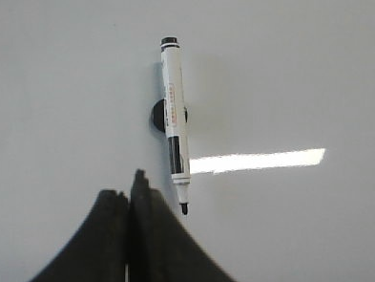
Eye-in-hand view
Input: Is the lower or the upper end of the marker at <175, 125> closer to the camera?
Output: the lower end
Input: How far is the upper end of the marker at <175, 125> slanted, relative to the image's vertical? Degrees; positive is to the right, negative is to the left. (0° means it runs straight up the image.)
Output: -5
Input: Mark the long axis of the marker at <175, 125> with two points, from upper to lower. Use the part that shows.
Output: <168, 37> and <183, 213>
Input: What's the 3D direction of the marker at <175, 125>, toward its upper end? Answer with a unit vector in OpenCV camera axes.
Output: [-0.09, -0.98, 0.16]
